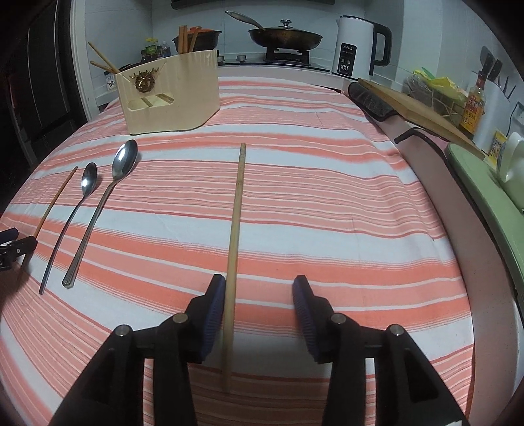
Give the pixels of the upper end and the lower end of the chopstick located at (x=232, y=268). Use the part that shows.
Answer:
(x=244, y=143) and (x=225, y=392)
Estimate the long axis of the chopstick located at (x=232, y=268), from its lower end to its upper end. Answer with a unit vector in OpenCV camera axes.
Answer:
x=-0.01, y=-0.74, z=0.68
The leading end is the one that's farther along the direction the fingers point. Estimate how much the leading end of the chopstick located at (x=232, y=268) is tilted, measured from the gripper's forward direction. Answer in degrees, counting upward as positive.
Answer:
36
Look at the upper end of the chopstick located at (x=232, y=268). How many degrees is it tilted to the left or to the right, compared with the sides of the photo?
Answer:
4° to the right
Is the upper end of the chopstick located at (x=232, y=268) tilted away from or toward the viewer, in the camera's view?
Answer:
away from the viewer
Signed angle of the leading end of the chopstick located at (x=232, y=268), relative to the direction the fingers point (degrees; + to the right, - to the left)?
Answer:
0
